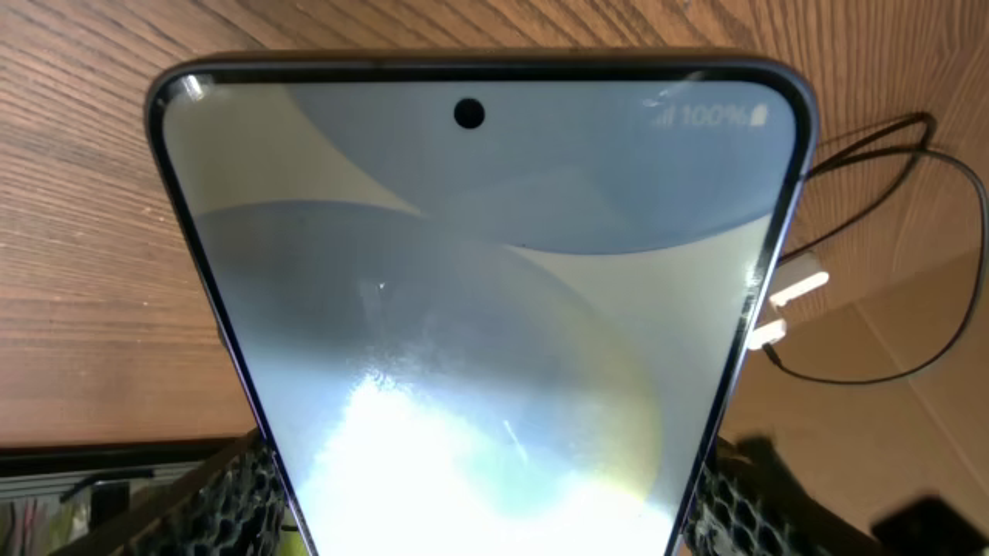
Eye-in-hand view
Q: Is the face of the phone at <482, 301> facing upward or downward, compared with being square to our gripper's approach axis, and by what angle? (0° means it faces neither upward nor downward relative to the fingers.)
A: down by 6 degrees
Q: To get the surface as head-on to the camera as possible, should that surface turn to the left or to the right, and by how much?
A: turn it right by 7 degrees
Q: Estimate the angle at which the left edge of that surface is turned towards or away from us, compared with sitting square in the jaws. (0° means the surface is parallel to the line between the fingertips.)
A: away by 4 degrees
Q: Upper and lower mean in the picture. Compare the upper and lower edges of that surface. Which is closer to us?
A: upper
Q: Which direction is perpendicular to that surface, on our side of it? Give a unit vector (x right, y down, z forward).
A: [-0.08, 0.53, -0.84]
